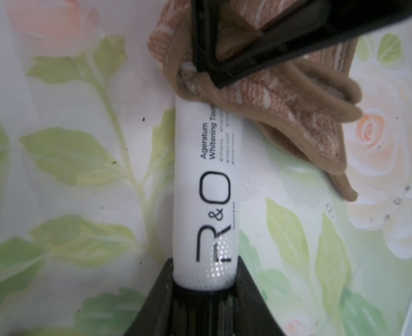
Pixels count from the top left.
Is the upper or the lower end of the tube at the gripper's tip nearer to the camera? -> Lower
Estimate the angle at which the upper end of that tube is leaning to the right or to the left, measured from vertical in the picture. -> Right by 2°
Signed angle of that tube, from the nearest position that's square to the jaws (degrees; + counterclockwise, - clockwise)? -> -4
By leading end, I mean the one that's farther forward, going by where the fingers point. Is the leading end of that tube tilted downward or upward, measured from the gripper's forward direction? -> Up
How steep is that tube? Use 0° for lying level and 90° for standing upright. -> 5°
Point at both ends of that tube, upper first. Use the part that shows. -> (x=216, y=98) and (x=209, y=291)
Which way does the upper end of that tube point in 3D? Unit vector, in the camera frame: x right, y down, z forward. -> x=0.05, y=-0.97, z=0.25
